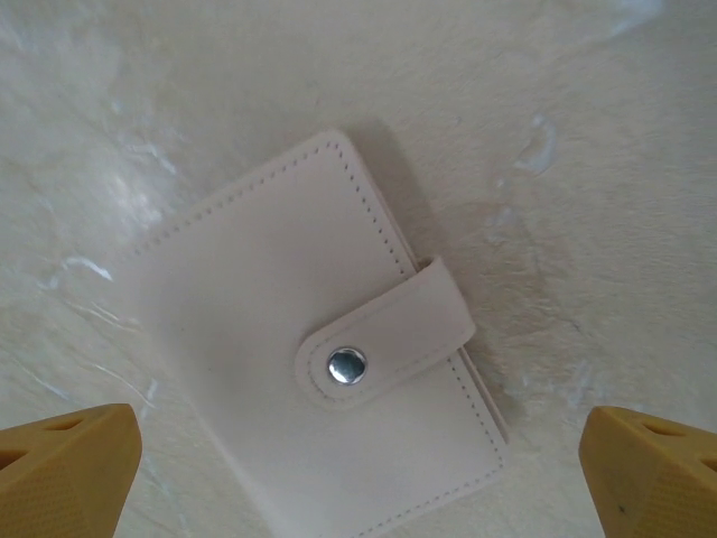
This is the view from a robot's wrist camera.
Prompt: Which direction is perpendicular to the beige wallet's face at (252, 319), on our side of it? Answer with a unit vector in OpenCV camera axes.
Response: [-0.05, 0.18, -0.98]

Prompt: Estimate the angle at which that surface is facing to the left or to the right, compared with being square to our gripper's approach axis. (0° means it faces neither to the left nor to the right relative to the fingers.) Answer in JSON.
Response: {"direction": "left", "degrees": 3}

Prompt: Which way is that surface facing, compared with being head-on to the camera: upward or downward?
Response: Down.

